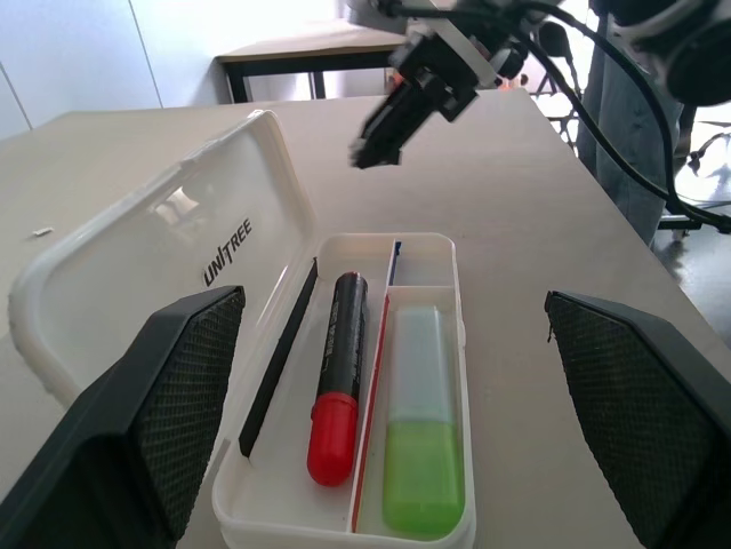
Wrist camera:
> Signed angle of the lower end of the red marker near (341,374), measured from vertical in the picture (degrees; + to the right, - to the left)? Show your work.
Ends: lower (328,486); upper (353,272)
Result: -7
